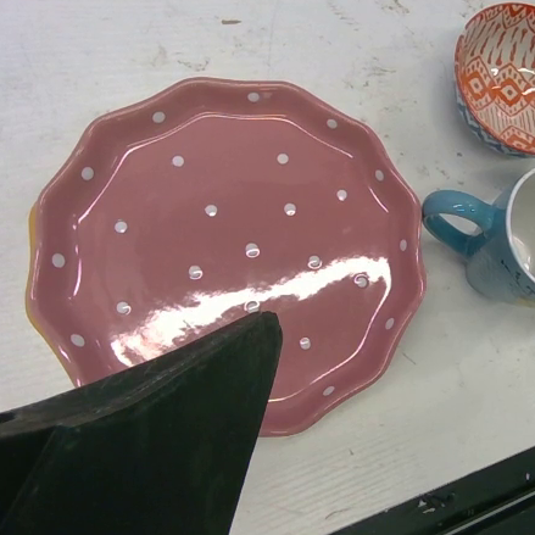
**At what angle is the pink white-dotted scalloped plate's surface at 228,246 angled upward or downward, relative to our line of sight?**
12° upward.

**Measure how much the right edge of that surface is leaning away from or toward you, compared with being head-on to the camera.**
7° toward me.

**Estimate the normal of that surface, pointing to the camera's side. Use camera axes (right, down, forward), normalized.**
(-0.06, -0.17, -0.98)

